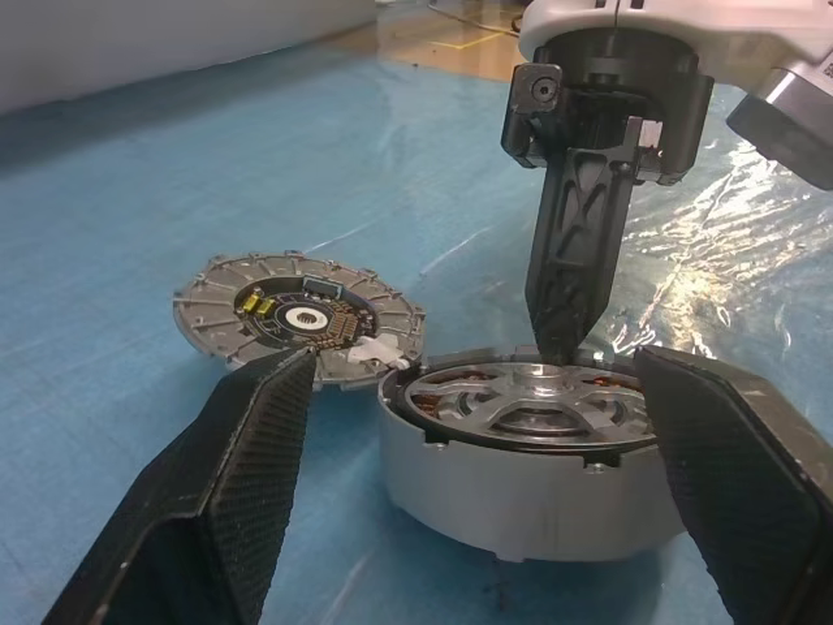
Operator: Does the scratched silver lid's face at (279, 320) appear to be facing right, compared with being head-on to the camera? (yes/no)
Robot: Yes
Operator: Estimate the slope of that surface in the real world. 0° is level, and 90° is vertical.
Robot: 18°
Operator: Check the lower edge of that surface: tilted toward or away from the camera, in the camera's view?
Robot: Toward the camera
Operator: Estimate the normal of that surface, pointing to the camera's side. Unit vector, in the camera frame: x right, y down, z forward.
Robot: x=0.25, y=-0.83, z=-0.49
